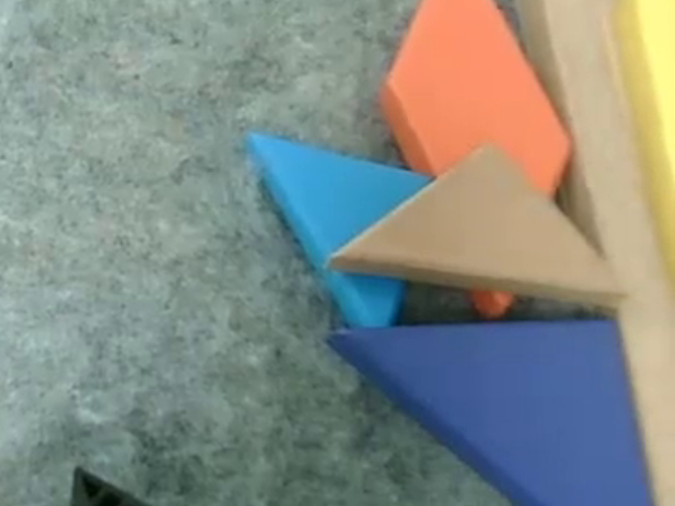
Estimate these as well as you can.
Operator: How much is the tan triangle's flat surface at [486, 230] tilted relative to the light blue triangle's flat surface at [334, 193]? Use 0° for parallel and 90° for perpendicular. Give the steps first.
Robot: Normal (right, down, forward): [0.24, -0.40, -0.88]
Other normal: [0.28, -0.41, -0.87]
Result: 2 deg.
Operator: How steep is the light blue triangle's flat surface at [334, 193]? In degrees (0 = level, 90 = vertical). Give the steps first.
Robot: Normal (right, down, forward): [0.28, -0.41, -0.87]
Up: [0.20, -0.38, -0.90]
Result: 5 deg.
